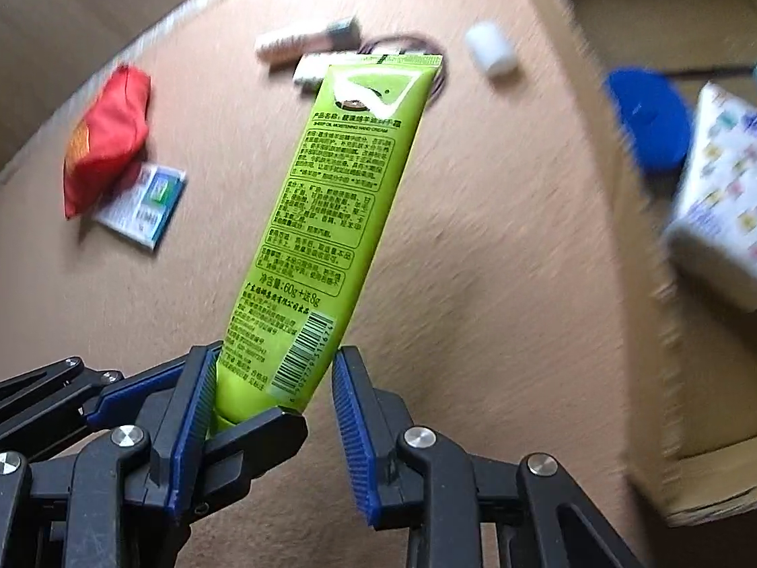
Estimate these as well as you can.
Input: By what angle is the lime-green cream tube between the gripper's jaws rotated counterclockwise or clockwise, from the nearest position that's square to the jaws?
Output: clockwise by 23 degrees
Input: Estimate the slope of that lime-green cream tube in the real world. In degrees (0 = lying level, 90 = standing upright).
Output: 1 degree
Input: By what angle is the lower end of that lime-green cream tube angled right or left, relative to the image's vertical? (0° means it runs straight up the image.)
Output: left by 21 degrees
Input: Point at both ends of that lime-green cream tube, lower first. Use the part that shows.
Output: [236, 435] and [393, 37]
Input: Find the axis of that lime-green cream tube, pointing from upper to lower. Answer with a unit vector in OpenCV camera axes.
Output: (-0.36, 0.93, -0.05)
